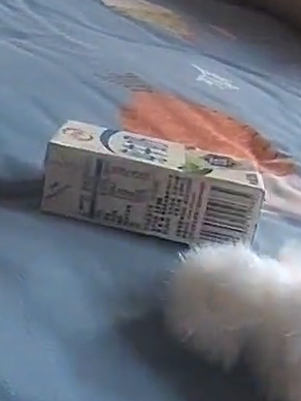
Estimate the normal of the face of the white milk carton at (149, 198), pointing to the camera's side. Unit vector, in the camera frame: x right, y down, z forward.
(-0.06, 0.30, -0.95)
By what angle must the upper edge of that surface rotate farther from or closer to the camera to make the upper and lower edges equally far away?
Turn it 18 degrees farther from the camera
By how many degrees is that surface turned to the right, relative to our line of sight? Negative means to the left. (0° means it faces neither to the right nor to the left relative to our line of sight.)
-4
